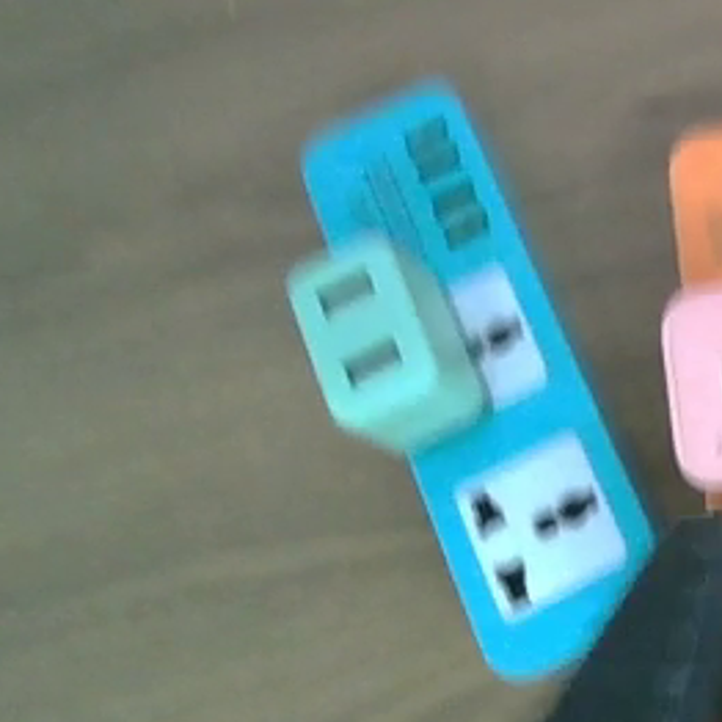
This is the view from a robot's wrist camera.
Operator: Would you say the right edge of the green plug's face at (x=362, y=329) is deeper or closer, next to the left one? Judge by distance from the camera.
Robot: closer
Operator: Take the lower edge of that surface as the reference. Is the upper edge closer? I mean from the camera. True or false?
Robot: false
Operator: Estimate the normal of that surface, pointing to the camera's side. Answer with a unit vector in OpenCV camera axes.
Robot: x=-0.36, y=-0.23, z=-0.90
